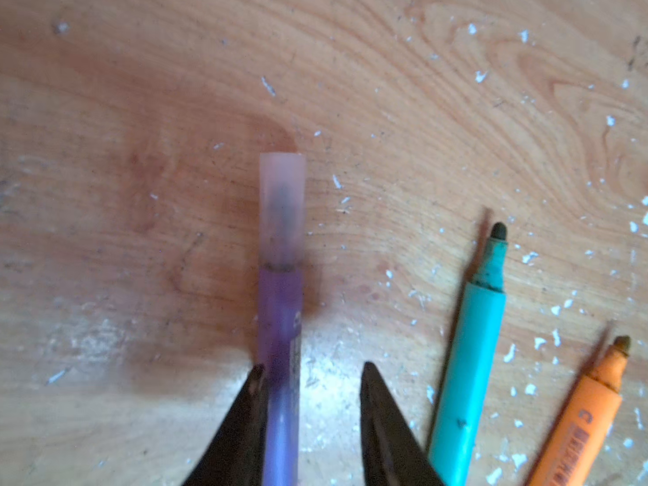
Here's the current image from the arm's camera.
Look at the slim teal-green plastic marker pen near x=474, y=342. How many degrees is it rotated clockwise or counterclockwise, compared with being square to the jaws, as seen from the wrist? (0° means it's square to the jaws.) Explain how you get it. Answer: Ends: upper x=499, y=222; lower x=444, y=484
Axis, lower to upper (right, down, forward): x=0.21, y=-0.97, z=-0.11
Fingers: x=-0.06, y=-0.54, z=0.84
Result: Clockwise by 13°.
